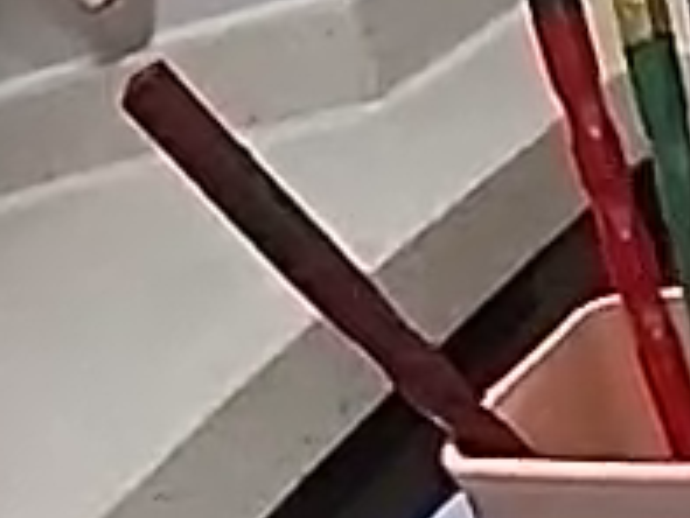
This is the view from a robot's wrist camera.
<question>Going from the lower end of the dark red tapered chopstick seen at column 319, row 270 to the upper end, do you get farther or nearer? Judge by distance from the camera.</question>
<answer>nearer</answer>
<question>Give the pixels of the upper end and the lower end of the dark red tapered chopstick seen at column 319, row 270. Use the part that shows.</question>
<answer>column 133, row 73 and column 512, row 466</answer>
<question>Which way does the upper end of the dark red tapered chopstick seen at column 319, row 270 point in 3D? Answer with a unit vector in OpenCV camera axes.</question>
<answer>[-0.69, -0.68, -0.23]</answer>
